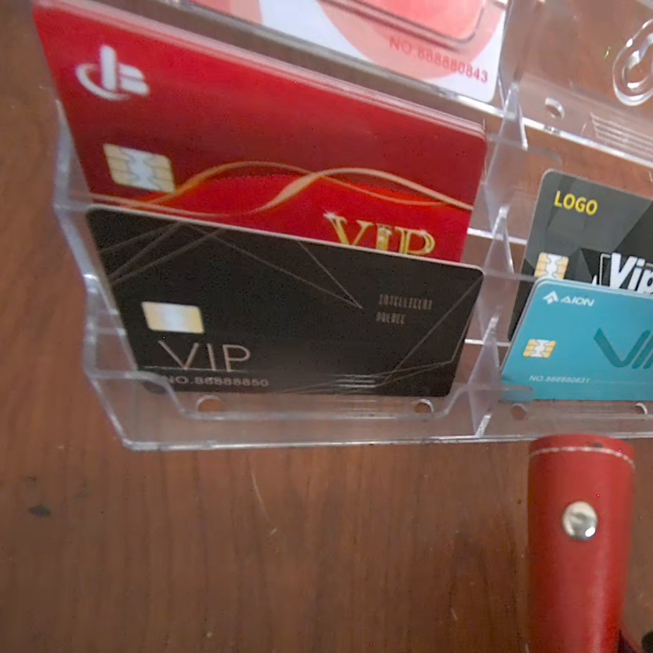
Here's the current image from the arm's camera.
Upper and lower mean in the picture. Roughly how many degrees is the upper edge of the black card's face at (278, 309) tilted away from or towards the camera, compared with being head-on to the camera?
42 degrees towards

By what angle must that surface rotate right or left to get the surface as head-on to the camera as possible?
turn it 4 degrees right

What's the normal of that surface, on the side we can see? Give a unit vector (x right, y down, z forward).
[0.00, 0.68, -0.73]

